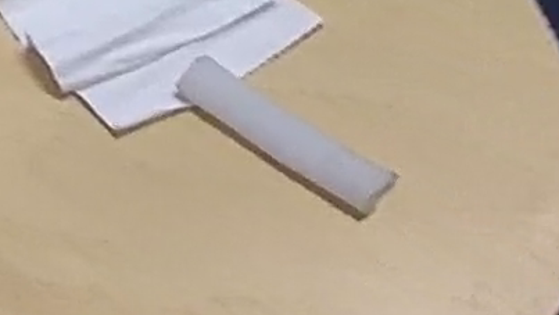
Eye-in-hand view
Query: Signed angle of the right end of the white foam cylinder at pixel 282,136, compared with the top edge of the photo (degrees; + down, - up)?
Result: 33
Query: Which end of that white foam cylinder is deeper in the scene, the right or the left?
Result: left
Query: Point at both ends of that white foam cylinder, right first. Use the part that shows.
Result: 382,198 and 185,70
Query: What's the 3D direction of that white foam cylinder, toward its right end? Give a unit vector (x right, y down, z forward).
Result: x=0.74, y=0.56, z=-0.36
